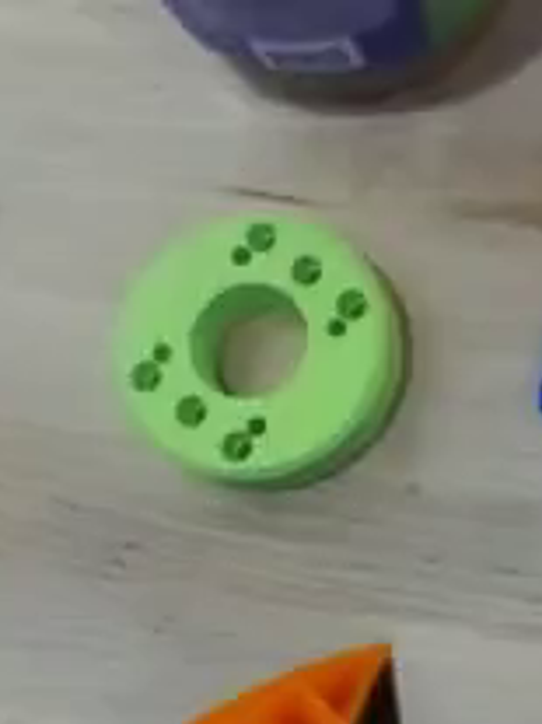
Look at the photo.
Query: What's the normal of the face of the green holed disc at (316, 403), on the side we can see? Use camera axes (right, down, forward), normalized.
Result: [-0.35, -0.31, -0.88]
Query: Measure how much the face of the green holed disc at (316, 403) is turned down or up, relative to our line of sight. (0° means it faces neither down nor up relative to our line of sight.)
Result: up by 17 degrees
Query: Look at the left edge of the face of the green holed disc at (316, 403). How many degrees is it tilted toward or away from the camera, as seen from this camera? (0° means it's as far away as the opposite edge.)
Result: away by 20 degrees
